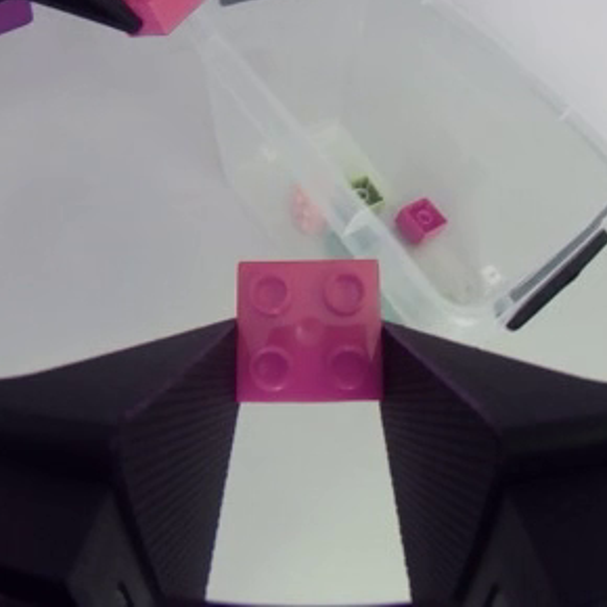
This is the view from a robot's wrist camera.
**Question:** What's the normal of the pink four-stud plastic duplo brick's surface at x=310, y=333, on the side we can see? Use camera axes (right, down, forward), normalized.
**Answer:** [-0.04, -0.12, -0.99]

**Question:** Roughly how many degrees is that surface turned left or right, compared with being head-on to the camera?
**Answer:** 1 deg left

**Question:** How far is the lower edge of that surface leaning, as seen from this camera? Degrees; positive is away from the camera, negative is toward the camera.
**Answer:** -3

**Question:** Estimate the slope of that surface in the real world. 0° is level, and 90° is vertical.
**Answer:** 19 deg

